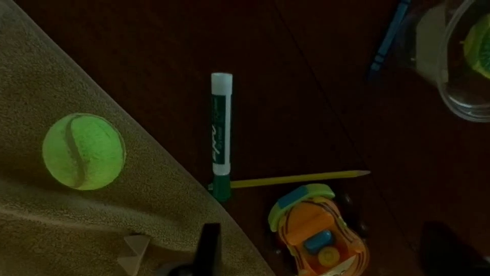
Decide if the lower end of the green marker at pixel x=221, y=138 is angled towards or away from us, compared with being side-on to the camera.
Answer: away
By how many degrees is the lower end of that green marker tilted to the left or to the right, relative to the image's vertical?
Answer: 0°
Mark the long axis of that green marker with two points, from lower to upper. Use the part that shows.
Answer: x=221, y=201 and x=221, y=73
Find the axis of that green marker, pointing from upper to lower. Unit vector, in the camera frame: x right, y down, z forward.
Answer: (-0.03, 0.96, 0.29)
